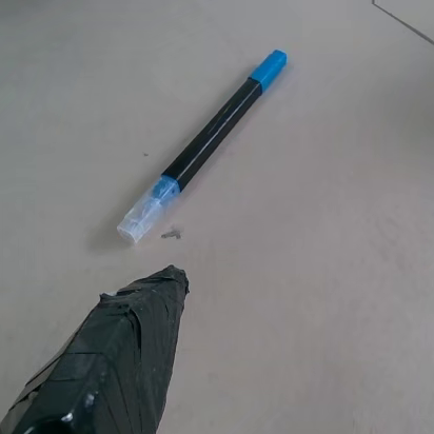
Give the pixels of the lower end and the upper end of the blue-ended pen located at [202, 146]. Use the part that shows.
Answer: [124, 237] and [284, 53]
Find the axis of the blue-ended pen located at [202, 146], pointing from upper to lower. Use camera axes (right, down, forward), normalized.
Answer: [-0.54, 0.72, -0.44]
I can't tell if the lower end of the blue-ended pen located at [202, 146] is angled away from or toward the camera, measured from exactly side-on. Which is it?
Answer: toward the camera
